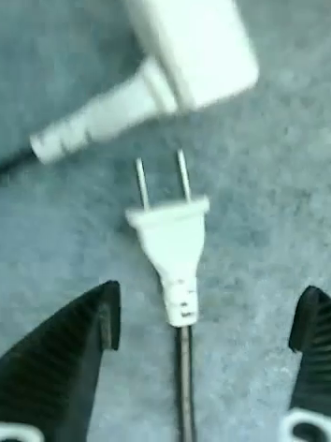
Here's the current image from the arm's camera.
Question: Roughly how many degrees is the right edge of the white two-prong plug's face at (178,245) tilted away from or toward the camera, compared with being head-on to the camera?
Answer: Away by 16°

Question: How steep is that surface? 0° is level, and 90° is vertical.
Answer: 5°

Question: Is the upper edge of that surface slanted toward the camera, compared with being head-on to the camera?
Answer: Yes

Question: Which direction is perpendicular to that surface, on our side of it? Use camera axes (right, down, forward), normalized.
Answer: (0.24, 0.16, -0.96)

